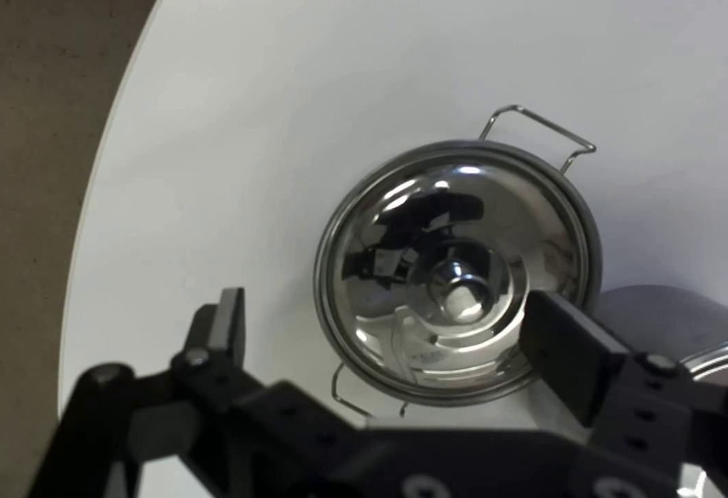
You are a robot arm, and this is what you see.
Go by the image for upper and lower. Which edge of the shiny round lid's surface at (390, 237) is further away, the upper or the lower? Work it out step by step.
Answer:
Normal (right, down, forward): [0.04, 0.22, -0.97]
Result: lower
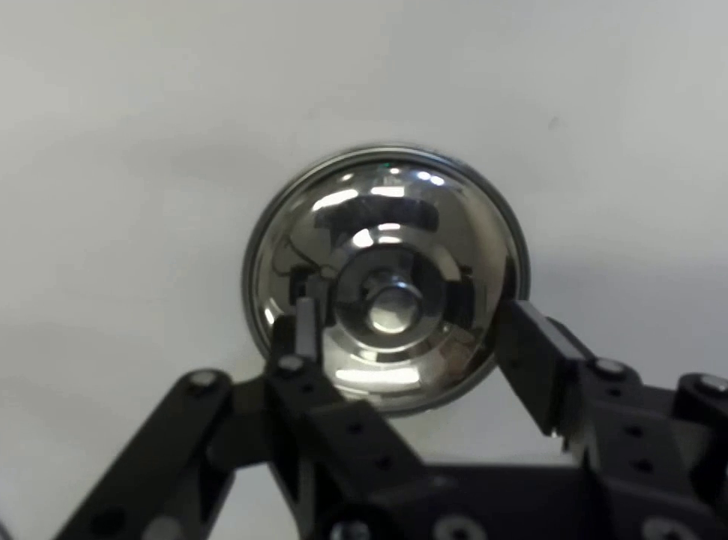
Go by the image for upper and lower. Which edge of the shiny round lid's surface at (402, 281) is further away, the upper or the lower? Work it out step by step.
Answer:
Normal (right, down, forward): [0.08, 0.14, -0.99]
Result: lower
